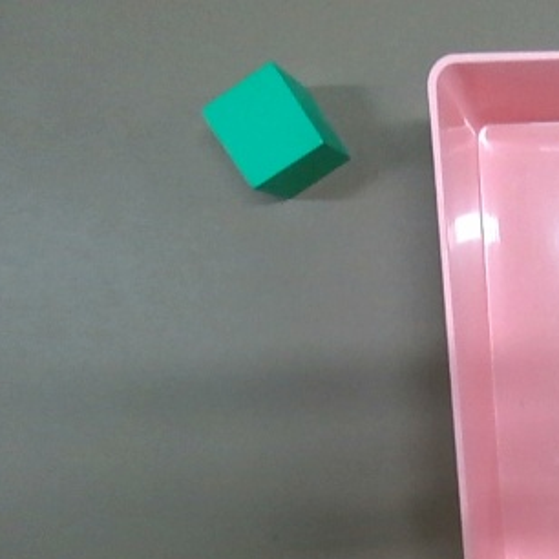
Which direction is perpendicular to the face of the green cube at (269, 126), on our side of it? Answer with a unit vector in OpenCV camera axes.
x=-0.33, y=0.03, z=-0.94
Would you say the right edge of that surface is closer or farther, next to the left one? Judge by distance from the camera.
Closer.
